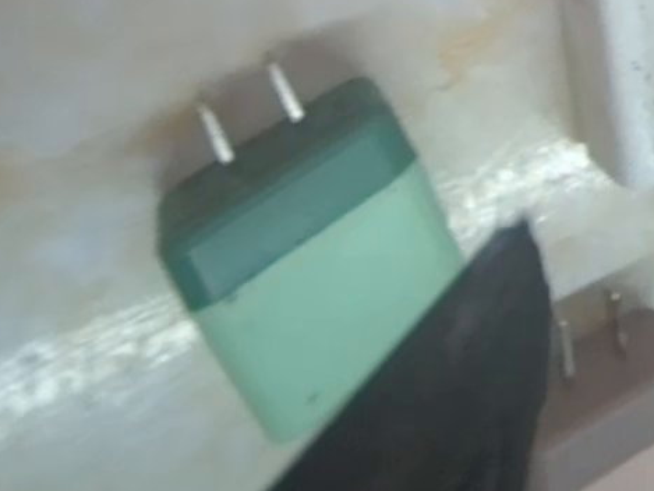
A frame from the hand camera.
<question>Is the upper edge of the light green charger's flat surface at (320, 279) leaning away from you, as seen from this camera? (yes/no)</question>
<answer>no</answer>
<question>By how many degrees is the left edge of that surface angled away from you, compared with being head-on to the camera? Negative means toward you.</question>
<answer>-12</answer>
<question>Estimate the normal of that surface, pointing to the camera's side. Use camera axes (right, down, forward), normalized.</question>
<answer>[0.18, 0.39, -0.90]</answer>
